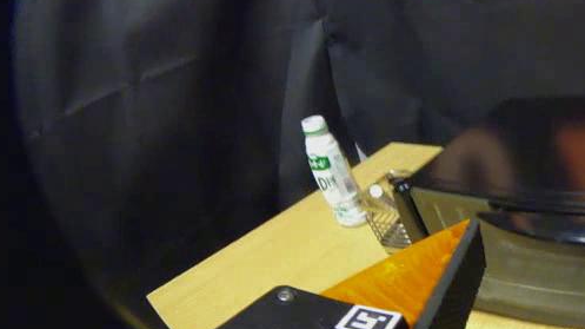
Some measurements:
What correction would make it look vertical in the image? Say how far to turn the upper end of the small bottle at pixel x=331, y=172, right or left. turn it right by 22°
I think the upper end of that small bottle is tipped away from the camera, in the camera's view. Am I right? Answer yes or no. no
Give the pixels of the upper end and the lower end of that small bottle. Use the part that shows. x=311, y=116 and x=355, y=226
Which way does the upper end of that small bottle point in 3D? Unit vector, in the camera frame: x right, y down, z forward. [-0.31, -0.90, -0.31]
